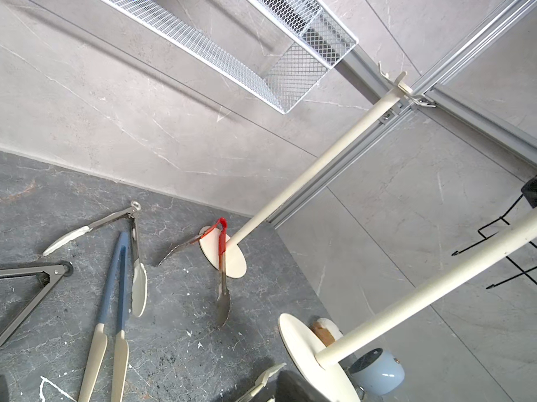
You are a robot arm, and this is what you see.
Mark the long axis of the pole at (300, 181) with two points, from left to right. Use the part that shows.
(226, 247) and (402, 89)
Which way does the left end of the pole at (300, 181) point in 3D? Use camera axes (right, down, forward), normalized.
[-0.68, 0.64, 0.36]
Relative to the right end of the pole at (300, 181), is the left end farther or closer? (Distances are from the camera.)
farther
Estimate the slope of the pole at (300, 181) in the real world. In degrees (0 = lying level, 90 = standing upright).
86°
